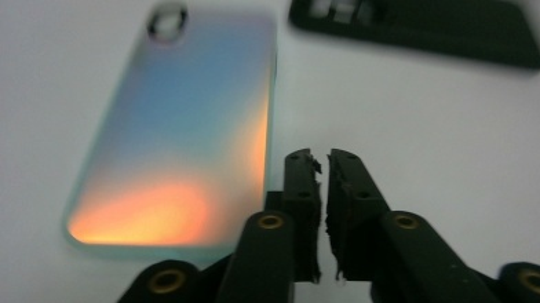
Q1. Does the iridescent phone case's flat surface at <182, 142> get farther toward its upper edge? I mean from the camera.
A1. yes

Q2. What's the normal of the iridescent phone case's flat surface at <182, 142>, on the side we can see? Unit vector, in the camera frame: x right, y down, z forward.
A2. x=0.02, y=-0.52, z=-0.85

